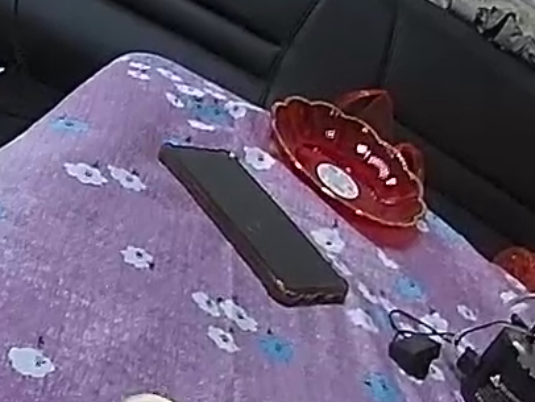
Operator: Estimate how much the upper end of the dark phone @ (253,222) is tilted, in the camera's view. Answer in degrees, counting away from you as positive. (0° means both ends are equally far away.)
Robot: 28
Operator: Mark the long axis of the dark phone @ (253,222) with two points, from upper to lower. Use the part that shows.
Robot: (172,137) and (331,311)
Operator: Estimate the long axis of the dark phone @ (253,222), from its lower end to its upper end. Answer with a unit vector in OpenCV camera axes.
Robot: x=-0.62, y=-0.63, z=0.47
